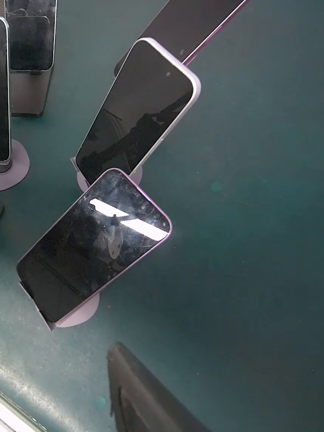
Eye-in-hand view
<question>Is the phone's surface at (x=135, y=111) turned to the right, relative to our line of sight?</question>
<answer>nope</answer>
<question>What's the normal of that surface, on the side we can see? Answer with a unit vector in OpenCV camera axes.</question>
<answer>x=-0.56, y=0.28, z=-0.78</answer>
